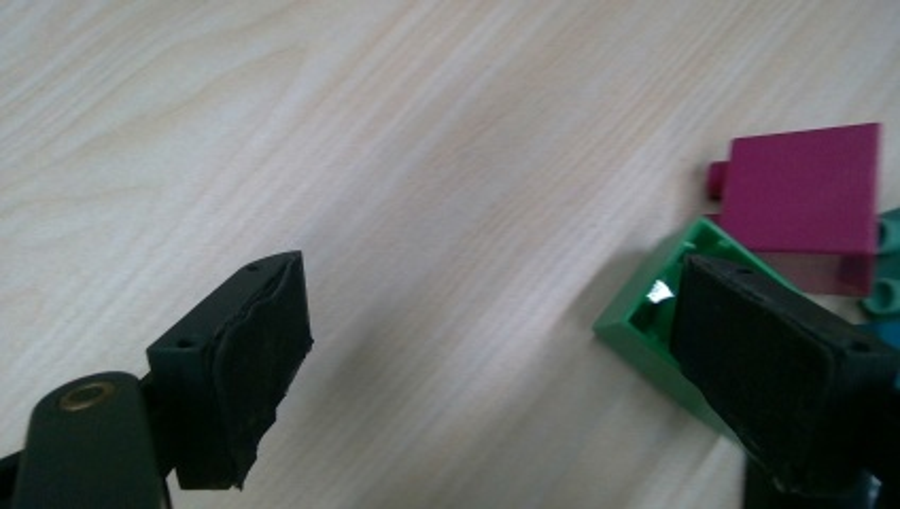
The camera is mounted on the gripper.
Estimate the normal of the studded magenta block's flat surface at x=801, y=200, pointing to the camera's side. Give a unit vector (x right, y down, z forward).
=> x=-0.62, y=-0.35, z=-0.71
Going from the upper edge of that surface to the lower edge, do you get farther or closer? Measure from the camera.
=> Closer
